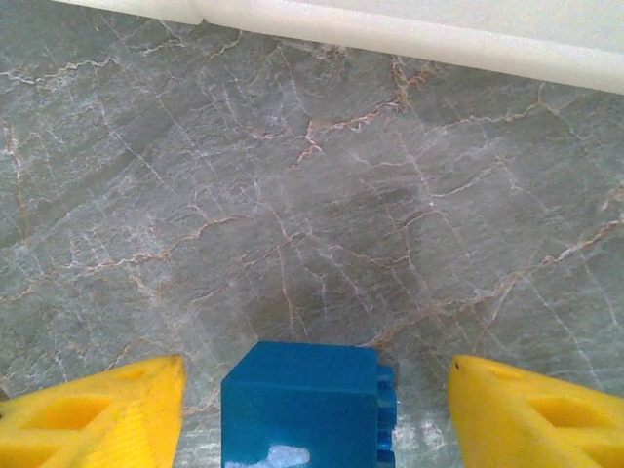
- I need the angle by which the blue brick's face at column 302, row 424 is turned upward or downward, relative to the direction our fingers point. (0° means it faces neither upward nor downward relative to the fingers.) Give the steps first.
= Normal (right, down, forward): (-0.15, -0.02, -0.99)
Fingers: (0.01, -0.44, 0.90)
Result: Upward by 28 degrees.
